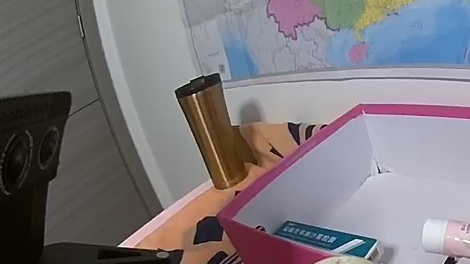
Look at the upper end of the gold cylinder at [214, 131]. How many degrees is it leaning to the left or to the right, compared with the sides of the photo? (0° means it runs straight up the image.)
To the left by 18 degrees

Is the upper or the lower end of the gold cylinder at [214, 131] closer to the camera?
The upper end

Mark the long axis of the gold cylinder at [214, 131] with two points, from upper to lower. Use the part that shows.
[198, 77] and [233, 185]

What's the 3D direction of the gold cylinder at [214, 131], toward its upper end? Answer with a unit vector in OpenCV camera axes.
(-0.31, -0.91, -0.28)

